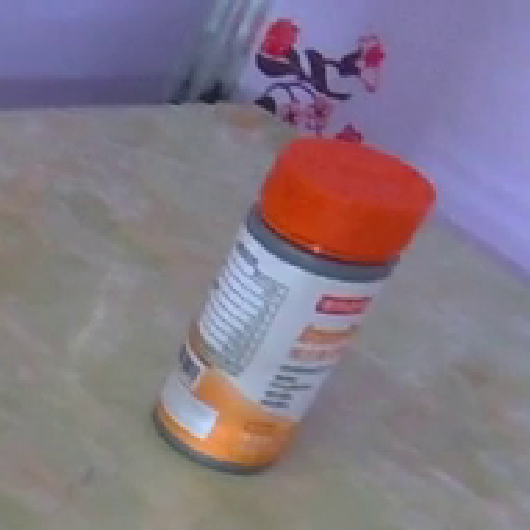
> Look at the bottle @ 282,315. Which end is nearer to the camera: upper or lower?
Upper
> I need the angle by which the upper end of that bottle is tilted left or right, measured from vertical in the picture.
27 deg right
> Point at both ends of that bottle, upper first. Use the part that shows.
369,147 and 205,463
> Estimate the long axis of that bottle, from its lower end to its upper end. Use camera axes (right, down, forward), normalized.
[0.36, -0.86, -0.36]
